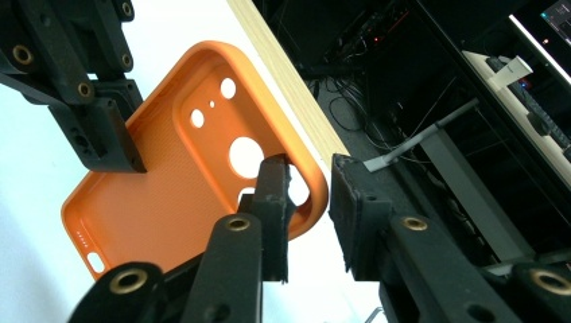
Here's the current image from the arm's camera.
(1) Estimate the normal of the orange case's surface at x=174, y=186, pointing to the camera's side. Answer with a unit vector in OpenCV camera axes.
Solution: x=-0.37, y=0.25, z=-0.90
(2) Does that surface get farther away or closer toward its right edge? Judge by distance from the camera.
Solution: Closer.
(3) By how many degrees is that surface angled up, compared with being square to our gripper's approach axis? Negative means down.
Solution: 3
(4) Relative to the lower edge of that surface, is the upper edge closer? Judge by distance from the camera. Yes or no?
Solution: Yes.
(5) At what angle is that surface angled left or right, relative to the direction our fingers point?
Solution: 22° left.
